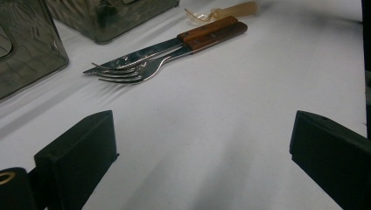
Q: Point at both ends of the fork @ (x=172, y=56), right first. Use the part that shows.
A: (x=246, y=23) and (x=101, y=89)
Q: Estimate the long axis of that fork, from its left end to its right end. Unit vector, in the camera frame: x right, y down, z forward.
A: (0.77, -0.47, 0.43)
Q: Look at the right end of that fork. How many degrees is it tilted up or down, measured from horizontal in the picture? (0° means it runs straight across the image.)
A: 24° up
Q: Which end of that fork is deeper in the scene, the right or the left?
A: Right
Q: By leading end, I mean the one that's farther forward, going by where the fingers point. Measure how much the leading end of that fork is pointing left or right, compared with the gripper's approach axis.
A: 54° right
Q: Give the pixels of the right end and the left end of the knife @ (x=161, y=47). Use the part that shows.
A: (x=236, y=18) and (x=85, y=77)
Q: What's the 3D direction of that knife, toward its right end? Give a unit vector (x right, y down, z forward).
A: (0.78, -0.45, 0.43)
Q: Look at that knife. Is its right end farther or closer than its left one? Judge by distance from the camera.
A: Farther
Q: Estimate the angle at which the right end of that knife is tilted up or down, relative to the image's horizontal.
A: 21° up
